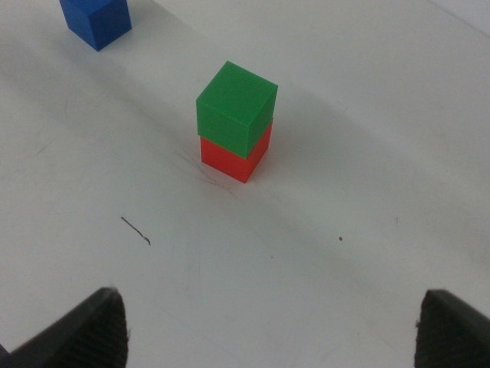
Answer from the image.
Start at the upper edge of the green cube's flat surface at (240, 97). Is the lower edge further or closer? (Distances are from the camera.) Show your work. Normal (right, down, forward): [0.08, -0.39, -0.92]
Result: closer
